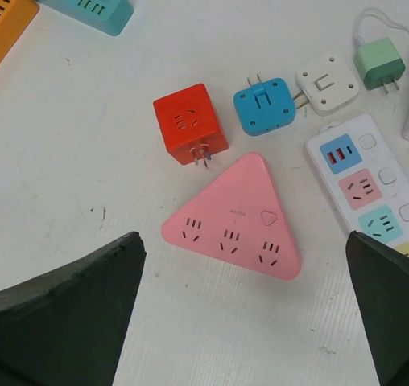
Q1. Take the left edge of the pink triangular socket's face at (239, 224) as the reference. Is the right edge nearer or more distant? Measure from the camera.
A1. Nearer

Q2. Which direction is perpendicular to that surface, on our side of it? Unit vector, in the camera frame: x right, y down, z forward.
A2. (-0.28, 0.00, -0.96)

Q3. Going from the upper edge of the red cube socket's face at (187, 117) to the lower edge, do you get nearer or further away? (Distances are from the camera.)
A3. Nearer

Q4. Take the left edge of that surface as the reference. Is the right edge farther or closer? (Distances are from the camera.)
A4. Closer

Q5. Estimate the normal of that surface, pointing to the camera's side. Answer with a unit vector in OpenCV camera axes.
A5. (-0.20, -0.20, -0.96)

